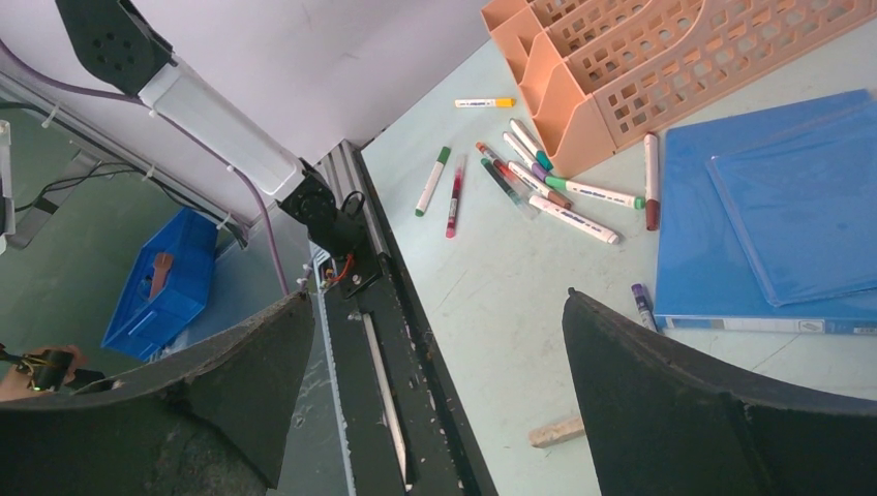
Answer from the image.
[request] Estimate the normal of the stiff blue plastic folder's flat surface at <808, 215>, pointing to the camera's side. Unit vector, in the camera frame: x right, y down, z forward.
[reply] (-0.55, -0.55, -0.63)
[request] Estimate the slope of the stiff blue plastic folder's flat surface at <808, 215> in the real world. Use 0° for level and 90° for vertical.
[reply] 4°
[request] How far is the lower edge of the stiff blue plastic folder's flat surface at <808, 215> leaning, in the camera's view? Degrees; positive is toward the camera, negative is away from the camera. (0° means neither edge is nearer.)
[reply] 37
